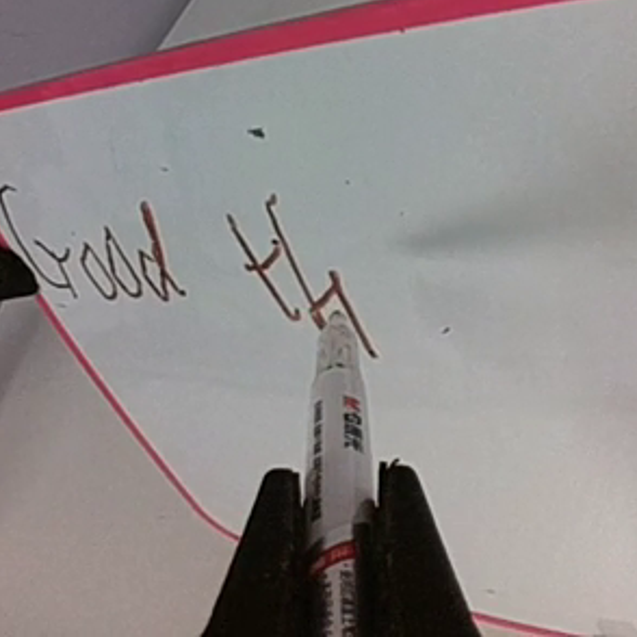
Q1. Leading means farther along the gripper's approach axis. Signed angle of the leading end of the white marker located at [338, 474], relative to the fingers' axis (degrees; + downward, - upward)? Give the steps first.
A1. Ends: upper [342, 313]; lower [334, 636]
Axis, lower to upper (right, down, forward): x=0.04, y=-0.33, z=0.94
Fingers: x=0.03, y=-0.67, z=0.75
Result: 23

